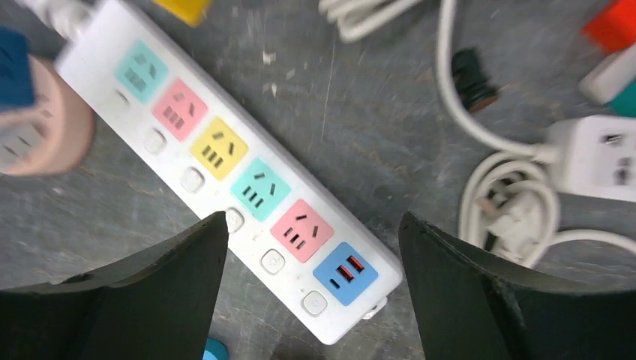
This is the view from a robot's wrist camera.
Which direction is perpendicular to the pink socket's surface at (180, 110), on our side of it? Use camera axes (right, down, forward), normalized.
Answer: x=-0.15, y=0.06, z=-0.99
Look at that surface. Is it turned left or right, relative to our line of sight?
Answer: Left
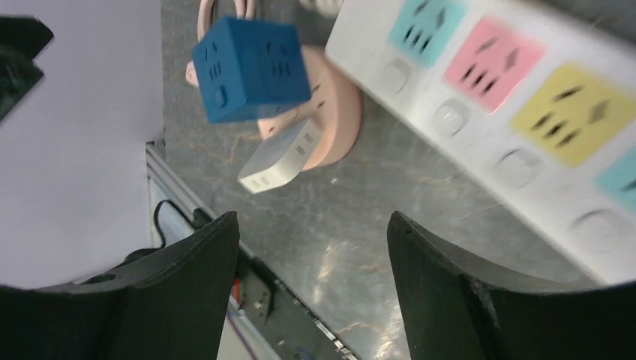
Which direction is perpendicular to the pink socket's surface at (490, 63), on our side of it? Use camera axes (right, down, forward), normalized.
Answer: x=-0.70, y=0.22, z=-0.68
